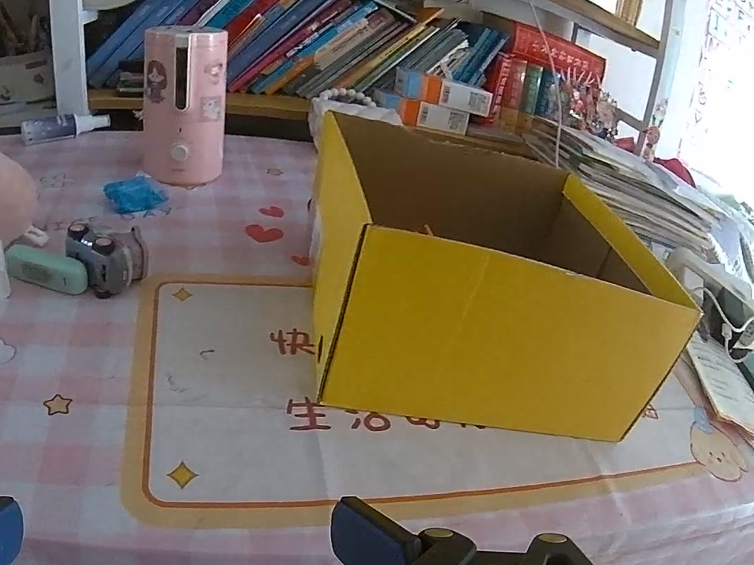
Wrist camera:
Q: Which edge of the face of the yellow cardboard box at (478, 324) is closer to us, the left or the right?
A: The left edge.
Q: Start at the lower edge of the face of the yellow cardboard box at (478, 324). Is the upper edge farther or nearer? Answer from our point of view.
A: Nearer.
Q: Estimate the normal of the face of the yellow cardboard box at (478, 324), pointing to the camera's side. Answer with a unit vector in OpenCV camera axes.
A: (0.12, 0.56, -0.82)
